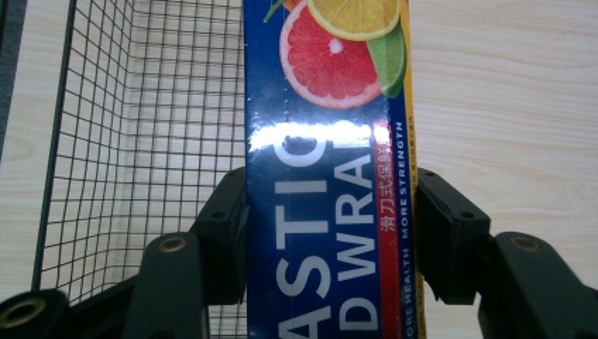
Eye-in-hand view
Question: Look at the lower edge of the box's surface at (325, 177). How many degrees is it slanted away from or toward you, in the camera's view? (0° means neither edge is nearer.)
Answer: 5 deg toward me

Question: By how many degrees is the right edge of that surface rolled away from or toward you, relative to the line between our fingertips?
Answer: 0 deg

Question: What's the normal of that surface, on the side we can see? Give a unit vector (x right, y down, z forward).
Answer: [-0.01, -0.11, -0.99]

